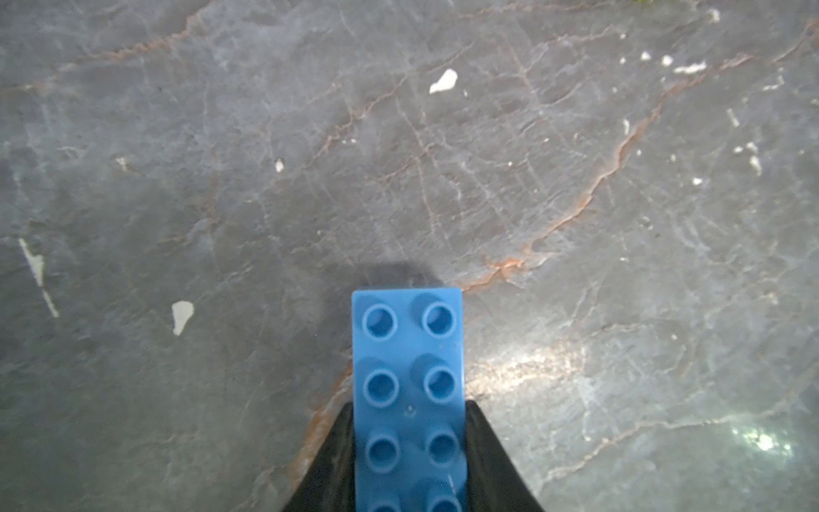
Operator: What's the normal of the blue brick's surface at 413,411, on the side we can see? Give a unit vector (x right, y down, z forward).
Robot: x=0.06, y=-0.08, z=-0.99
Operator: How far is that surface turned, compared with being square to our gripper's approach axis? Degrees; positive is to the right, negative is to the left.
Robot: 4
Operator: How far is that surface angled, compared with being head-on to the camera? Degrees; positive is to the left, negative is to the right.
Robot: -5
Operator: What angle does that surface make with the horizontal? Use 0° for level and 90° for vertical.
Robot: 4°
